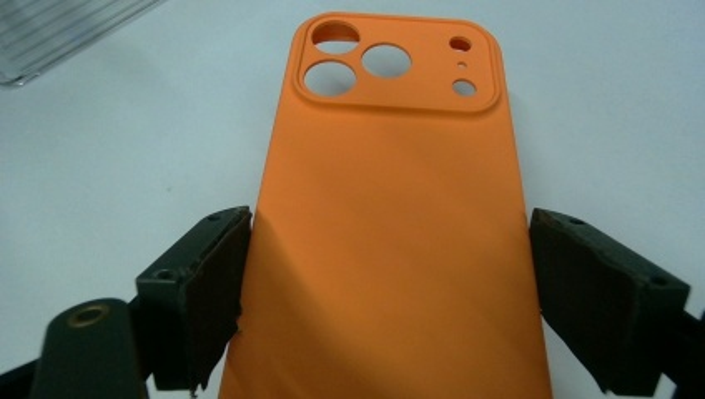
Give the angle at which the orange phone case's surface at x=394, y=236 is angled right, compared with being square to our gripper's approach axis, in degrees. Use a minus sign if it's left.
-2
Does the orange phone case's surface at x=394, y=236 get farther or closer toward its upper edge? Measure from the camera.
Farther.
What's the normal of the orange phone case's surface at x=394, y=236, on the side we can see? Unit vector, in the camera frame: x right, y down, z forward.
[-0.02, -0.41, -0.91]
